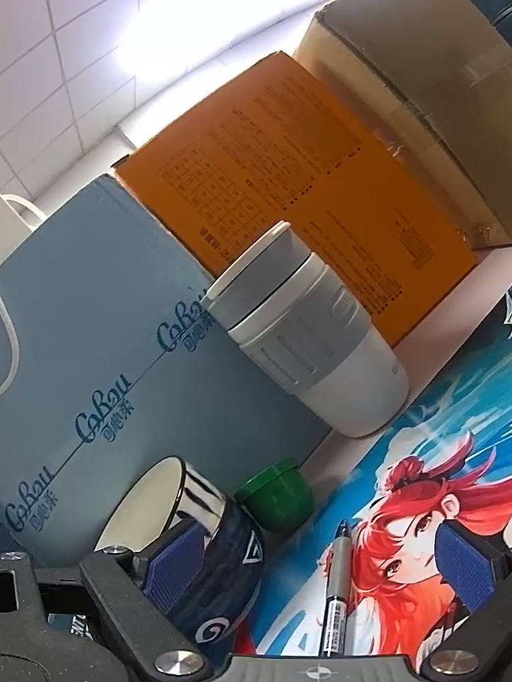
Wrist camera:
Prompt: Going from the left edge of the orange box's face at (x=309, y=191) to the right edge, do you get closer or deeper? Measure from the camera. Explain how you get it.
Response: Normal (right, down, forward): [0.10, 0.02, -0.99]
Result: deeper

